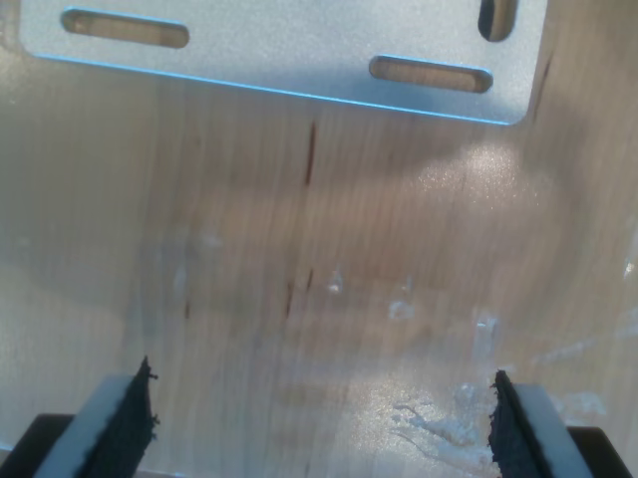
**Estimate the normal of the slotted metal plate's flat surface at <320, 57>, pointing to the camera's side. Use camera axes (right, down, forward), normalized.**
(0.01, 0.21, -0.98)

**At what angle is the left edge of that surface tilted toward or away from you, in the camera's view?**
1° toward

